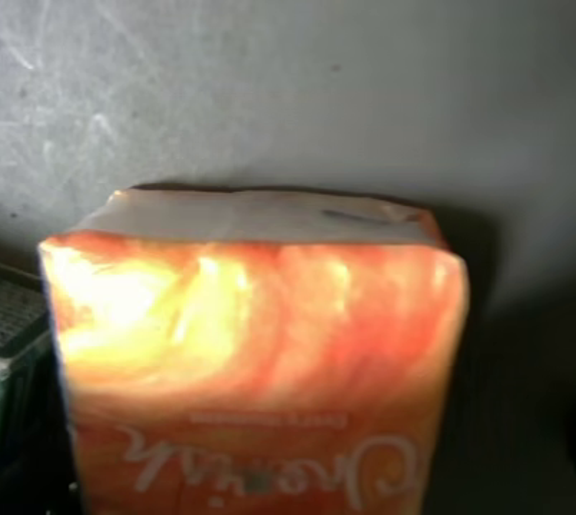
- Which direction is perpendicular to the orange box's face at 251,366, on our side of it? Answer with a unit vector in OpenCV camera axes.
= x=-0.08, y=0.27, z=-0.96
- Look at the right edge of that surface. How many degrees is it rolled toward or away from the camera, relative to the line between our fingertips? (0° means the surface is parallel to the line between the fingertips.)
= 3° away
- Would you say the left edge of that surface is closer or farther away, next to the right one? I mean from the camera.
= farther away
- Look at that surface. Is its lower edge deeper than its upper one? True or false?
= true
